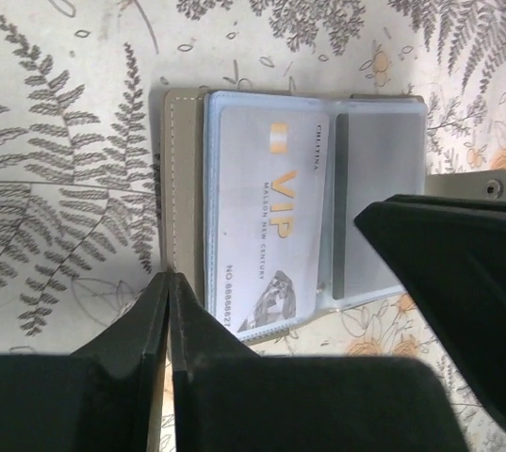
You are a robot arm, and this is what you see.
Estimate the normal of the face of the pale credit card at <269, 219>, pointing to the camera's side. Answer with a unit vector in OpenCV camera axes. [0.64, 0.11, -0.76]
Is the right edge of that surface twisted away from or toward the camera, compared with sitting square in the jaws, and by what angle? 29° away.
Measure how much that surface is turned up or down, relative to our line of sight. 8° down.
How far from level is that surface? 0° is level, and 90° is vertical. 1°.
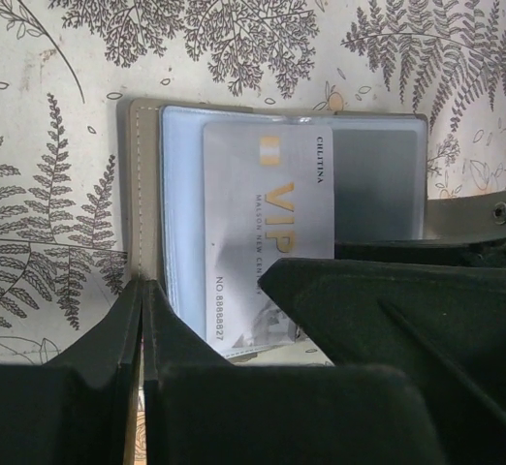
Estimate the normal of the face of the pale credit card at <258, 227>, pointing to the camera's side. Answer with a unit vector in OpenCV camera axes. [0.54, 0.06, -0.84]
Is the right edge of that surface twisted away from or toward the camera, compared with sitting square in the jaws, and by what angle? 19° away.
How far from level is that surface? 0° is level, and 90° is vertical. 8°.
